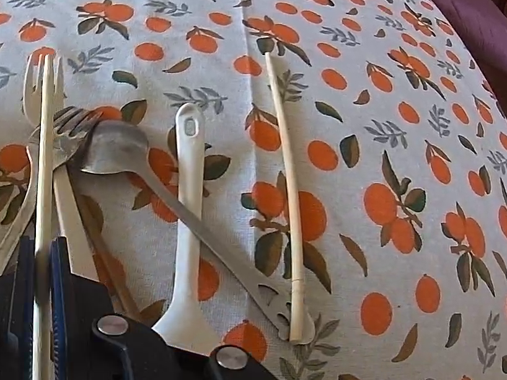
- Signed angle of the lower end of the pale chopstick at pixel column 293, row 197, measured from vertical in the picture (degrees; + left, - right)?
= -6
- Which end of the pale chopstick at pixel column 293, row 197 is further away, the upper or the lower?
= Upper.
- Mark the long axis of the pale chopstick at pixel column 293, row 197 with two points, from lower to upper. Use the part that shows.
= column 296, row 344 and column 266, row 53
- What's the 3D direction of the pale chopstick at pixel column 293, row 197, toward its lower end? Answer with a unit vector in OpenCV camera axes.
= x=0.05, y=0.82, z=-0.56
